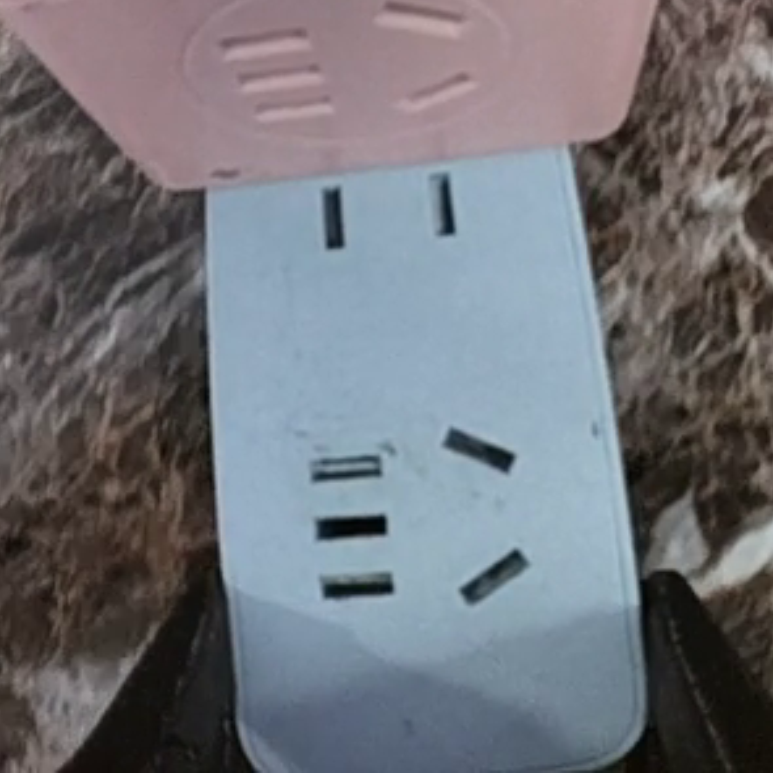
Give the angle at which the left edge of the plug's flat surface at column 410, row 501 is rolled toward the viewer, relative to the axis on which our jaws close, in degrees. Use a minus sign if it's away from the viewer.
-3

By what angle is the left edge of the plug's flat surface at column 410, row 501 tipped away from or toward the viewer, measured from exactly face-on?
6° away

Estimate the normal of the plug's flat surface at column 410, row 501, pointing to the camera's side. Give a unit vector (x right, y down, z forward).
(-0.13, -0.14, -0.98)

